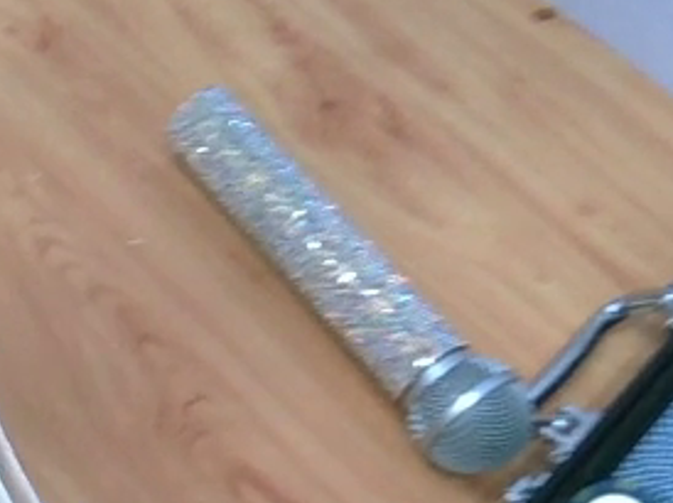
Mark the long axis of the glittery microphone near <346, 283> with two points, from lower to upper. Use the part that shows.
<512, 461> and <181, 108>
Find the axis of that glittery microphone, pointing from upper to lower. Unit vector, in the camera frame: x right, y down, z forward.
[0.63, 0.66, -0.41]
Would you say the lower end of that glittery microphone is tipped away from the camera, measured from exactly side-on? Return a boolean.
False
